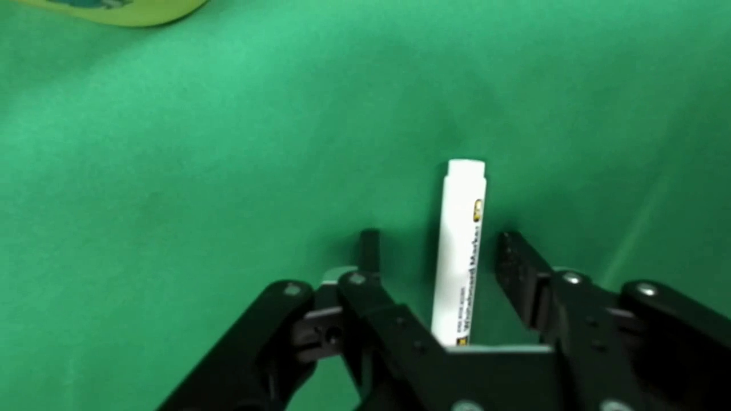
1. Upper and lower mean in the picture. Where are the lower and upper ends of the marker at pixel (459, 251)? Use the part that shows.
(450, 347) and (467, 159)
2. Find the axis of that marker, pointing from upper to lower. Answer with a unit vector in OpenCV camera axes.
x=-0.03, y=0.97, z=0.24
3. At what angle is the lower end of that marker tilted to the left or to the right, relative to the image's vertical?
5° left
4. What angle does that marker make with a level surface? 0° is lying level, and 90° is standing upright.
1°
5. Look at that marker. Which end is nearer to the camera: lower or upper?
upper
